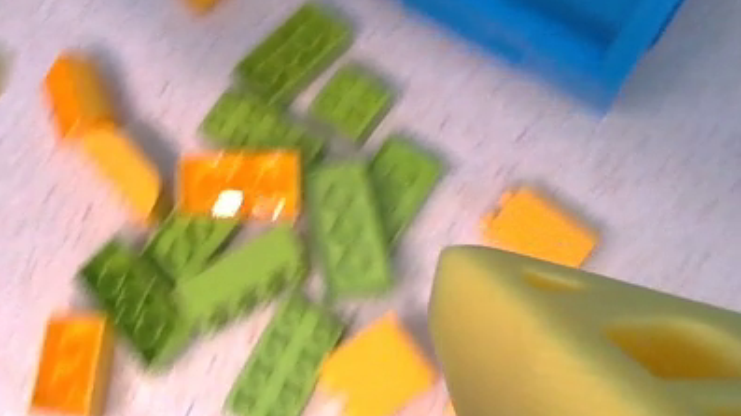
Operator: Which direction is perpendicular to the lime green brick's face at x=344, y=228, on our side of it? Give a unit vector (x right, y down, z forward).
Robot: [0.05, -0.19, -0.98]
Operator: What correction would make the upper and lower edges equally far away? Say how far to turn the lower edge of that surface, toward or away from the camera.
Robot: turn it 9° away from the camera
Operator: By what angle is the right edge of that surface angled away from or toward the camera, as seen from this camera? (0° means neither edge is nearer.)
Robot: 1° away
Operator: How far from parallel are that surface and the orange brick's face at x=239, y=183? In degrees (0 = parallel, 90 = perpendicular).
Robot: 16°
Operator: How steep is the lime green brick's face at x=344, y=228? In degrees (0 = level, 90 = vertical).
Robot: 7°
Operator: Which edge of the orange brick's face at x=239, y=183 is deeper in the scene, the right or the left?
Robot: left
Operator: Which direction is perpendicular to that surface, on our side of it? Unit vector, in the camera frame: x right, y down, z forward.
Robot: [-0.13, 0.02, -0.99]
